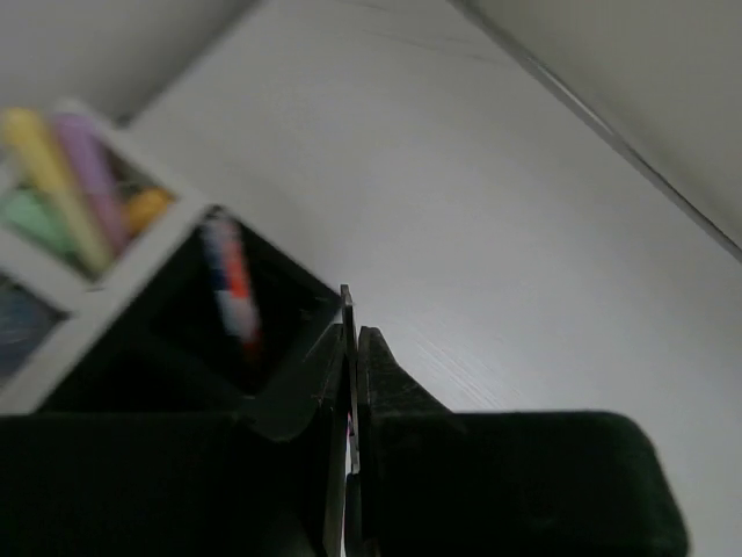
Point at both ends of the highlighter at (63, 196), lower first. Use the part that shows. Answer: (105, 271) and (13, 109)
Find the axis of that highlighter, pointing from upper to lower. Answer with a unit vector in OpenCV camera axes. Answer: (0.08, 0.78, 0.62)
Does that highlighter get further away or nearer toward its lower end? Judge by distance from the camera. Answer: further away
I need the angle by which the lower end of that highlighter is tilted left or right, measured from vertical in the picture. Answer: 29° right
